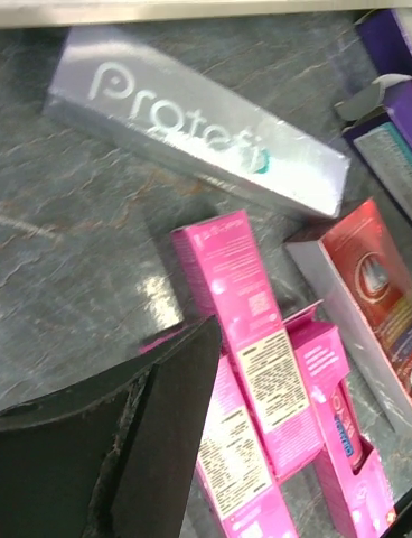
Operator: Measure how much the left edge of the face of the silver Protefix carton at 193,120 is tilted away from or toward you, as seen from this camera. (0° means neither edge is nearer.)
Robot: Toward by 22°
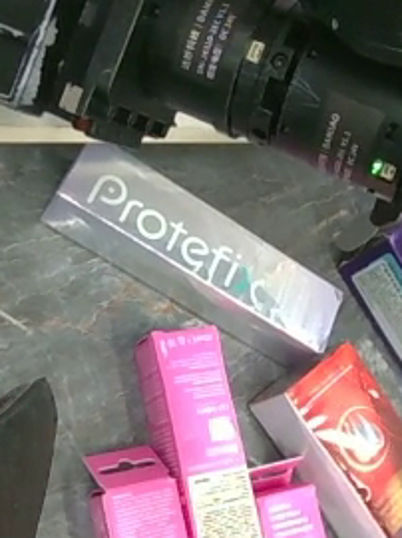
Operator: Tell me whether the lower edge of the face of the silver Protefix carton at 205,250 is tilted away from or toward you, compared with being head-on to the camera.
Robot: Toward
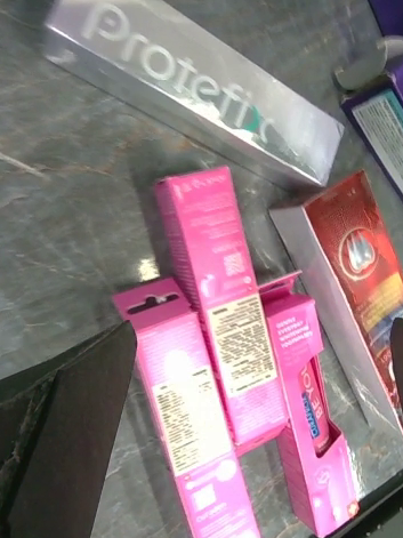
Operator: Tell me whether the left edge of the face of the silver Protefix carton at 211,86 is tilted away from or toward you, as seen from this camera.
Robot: Toward
